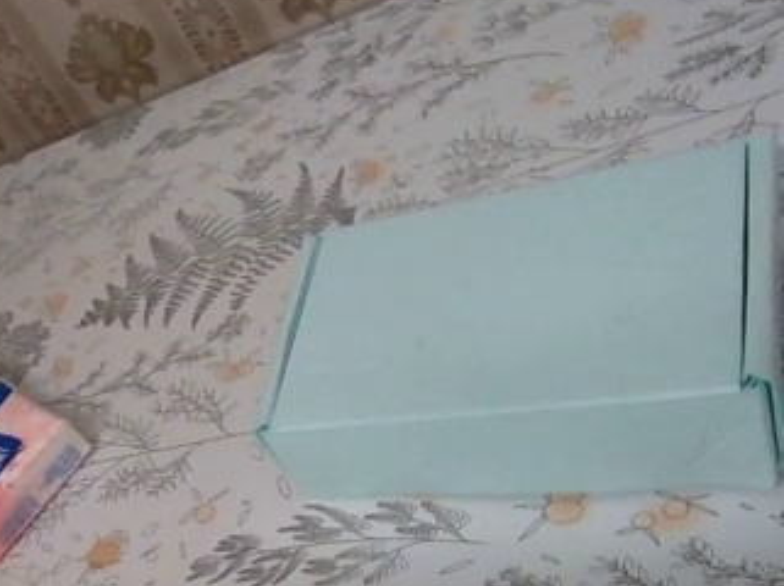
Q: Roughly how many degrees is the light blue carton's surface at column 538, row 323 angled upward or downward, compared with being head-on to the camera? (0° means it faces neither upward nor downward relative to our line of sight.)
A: up by 42°
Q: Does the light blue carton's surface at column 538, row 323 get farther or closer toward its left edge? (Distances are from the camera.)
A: farther
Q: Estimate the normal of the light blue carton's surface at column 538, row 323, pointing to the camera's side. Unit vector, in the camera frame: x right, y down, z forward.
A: (-0.36, -0.66, -0.66)
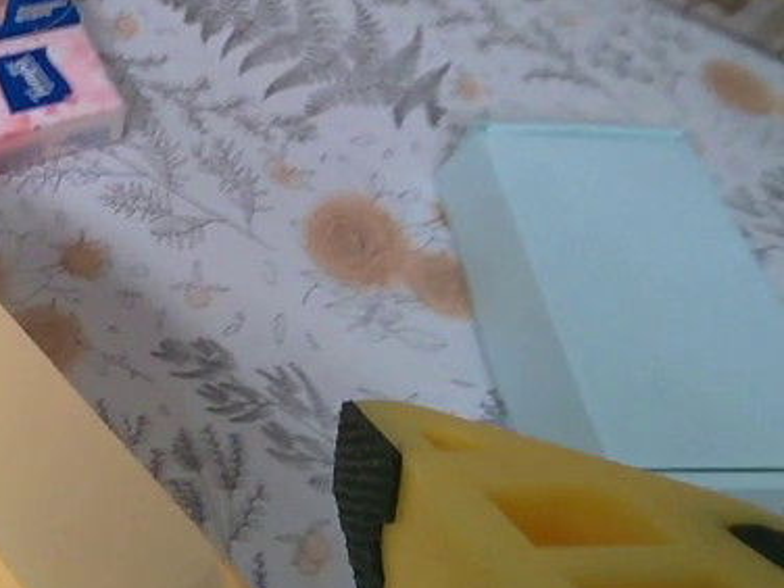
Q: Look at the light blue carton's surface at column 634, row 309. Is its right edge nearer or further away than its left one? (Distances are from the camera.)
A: further away
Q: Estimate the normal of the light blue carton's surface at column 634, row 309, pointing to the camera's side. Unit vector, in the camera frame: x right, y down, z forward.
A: (0.38, -0.44, -0.81)
